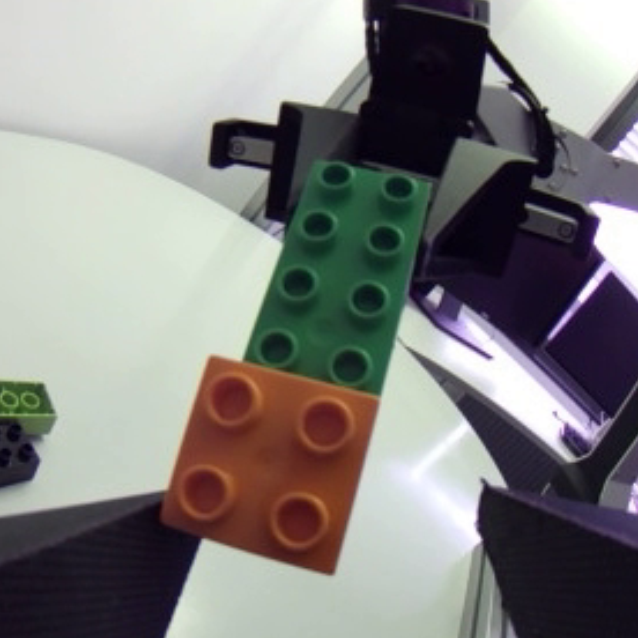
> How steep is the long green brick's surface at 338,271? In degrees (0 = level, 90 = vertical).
58°
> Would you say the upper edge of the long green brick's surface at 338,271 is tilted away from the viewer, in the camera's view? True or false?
True
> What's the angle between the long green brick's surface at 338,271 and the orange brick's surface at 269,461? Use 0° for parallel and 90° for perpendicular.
6°
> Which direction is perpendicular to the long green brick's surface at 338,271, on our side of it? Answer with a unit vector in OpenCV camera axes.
(-0.07, -0.40, -0.92)
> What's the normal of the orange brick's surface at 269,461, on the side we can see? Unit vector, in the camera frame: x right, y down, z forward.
(-0.11, -0.30, -0.95)
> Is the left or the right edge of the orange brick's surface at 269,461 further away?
Left
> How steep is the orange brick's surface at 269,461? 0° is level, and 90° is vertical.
64°
